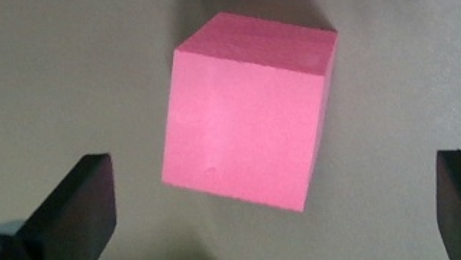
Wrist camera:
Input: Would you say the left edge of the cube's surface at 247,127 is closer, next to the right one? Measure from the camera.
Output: no
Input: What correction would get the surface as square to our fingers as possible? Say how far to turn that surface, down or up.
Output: turn it up by 3 deg
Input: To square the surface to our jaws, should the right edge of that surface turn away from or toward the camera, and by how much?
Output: turn it away from the camera by 8 deg
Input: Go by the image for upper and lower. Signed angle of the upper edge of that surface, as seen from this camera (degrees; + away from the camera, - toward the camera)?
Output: -27
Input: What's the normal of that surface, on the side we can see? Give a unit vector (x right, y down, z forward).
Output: [-0.26, 0.44, -0.86]
